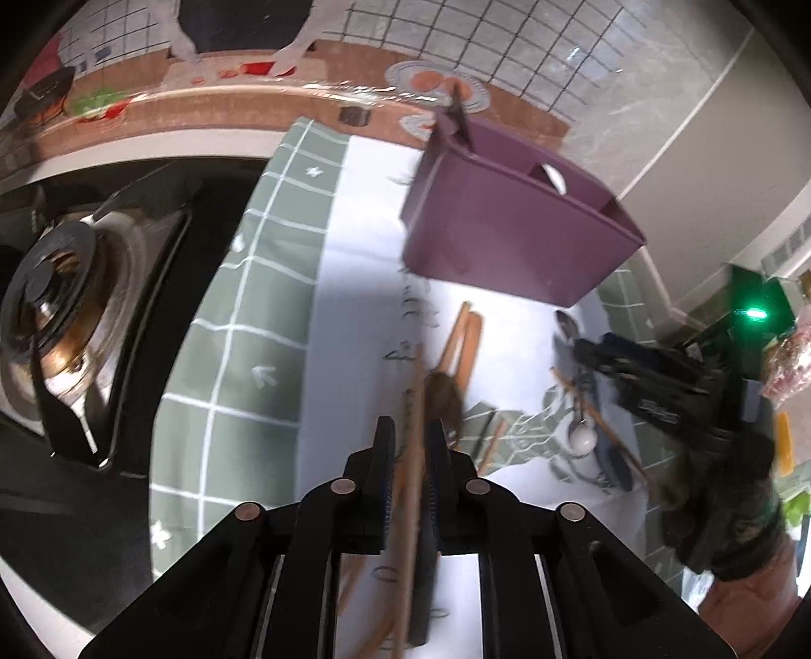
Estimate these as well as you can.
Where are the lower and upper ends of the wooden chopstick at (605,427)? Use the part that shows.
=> (654,488) and (551,368)
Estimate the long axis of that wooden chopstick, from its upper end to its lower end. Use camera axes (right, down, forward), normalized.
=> x=0.70, y=0.68, z=-0.19
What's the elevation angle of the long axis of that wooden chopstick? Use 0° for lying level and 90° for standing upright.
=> 4°.
